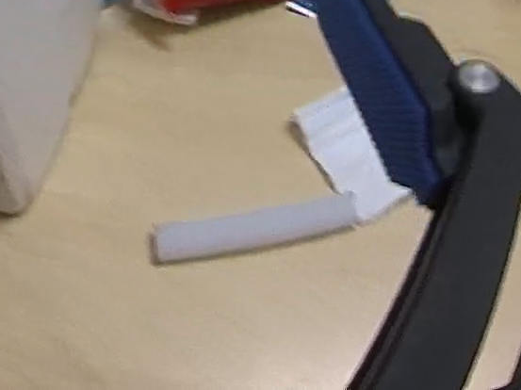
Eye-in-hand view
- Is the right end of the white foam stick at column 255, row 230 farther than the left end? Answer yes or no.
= Yes
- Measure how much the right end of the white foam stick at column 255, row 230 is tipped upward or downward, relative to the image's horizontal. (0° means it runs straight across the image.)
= Upward by 11°
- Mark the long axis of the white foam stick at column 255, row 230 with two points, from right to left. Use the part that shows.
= column 356, row 206 and column 152, row 245
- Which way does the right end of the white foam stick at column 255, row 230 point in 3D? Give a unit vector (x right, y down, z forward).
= (0.97, -0.17, 0.17)
